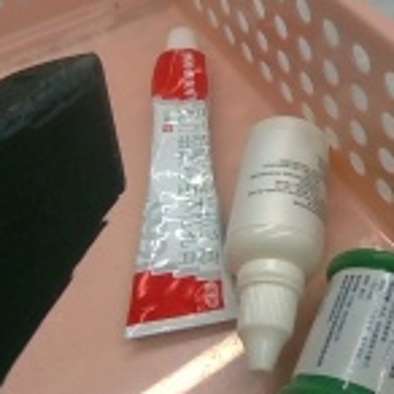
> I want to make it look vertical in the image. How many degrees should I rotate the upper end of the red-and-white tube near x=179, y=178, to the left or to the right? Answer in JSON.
{"turn": "none", "degrees": 0}
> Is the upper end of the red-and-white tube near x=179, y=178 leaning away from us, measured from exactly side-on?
yes
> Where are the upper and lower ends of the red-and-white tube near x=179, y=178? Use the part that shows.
x=179, y=30 and x=180, y=332
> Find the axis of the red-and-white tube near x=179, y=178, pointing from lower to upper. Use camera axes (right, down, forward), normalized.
(-0.04, -0.86, 0.51)
